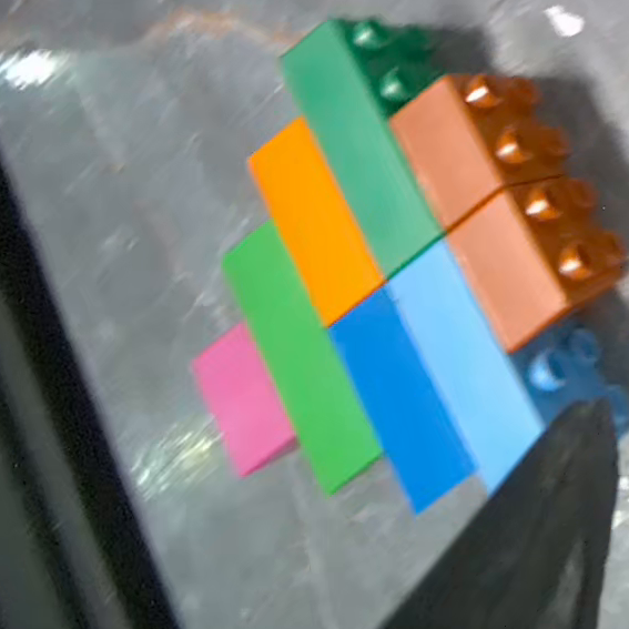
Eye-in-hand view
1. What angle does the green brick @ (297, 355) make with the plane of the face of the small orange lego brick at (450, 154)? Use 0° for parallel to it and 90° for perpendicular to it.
1°
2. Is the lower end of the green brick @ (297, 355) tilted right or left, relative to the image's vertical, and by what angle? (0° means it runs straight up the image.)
24° right
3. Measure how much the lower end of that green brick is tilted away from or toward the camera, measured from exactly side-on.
12° toward
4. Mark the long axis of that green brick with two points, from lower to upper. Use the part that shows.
(353, 477) and (243, 234)
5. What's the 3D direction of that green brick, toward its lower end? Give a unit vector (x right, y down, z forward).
x=0.44, y=0.87, z=-0.23
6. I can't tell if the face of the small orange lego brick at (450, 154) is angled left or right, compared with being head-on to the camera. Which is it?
left
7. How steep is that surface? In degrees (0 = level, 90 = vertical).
1°
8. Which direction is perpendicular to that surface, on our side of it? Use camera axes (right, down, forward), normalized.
x=-0.68, y=0.17, z=-0.71
